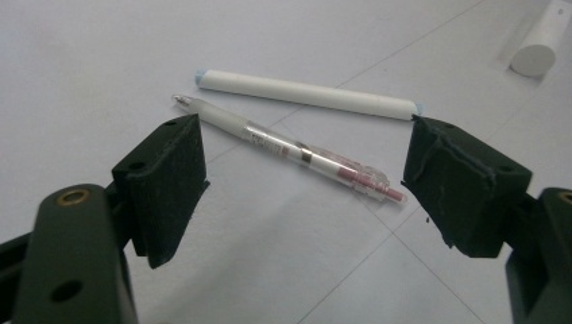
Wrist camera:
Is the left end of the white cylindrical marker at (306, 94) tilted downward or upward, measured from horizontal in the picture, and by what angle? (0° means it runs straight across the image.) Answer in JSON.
{"direction": "up", "degrees": 9}
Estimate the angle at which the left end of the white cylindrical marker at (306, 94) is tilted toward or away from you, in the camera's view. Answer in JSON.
{"direction": "away", "degrees": 1}
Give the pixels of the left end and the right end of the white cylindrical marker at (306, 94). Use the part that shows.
(196, 77) and (419, 113)
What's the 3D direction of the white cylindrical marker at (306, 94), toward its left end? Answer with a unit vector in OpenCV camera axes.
x=-0.98, y=-0.17, z=0.04
